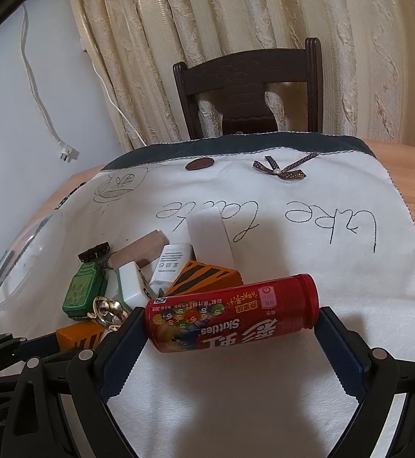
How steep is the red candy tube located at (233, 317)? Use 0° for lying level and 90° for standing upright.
6 degrees
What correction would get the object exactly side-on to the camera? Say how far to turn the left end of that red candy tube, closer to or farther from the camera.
turn it 1 degree closer to the camera
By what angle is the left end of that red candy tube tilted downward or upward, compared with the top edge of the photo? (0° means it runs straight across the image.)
11 degrees down
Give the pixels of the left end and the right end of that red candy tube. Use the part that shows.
(146, 329) and (318, 297)
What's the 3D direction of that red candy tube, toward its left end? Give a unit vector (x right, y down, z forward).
[-0.98, 0.18, 0.05]
